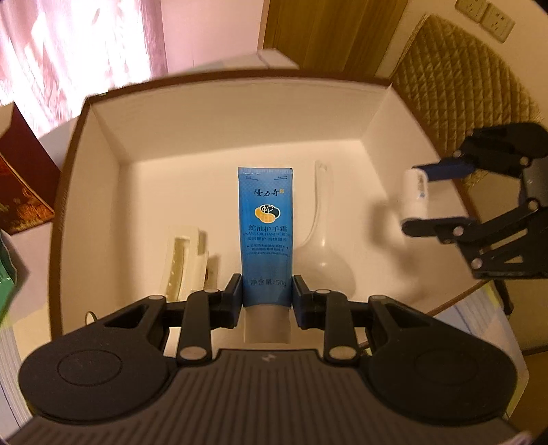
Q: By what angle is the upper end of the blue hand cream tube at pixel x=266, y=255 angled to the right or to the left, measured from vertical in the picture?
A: 1 degree to the left.
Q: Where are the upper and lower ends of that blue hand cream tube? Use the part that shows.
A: x=264, y=167 and x=267, y=343
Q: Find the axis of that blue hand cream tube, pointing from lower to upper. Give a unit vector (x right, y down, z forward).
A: x=-0.02, y=-0.98, z=0.19
